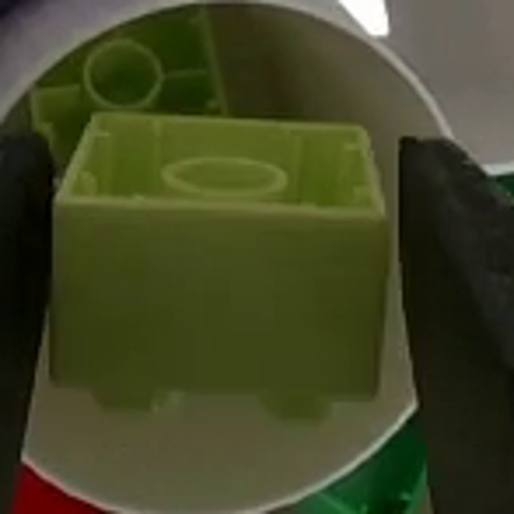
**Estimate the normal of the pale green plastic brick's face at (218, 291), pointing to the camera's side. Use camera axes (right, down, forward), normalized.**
[-0.03, 0.41, -0.91]

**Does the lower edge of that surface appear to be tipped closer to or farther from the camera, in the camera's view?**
Farther from the camera

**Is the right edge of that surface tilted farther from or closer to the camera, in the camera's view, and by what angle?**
Closer to the camera by 3°

